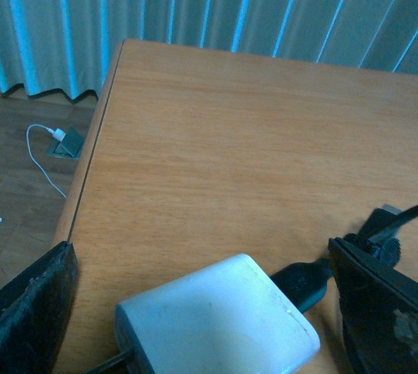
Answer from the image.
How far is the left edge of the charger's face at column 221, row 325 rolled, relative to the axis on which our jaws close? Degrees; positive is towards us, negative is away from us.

7

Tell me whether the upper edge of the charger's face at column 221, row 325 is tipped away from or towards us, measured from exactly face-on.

Away

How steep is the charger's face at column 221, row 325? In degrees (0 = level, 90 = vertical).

2 degrees

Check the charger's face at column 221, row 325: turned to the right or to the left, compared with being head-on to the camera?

Right

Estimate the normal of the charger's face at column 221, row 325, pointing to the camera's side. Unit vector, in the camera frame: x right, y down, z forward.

[0.23, -0.79, -0.57]

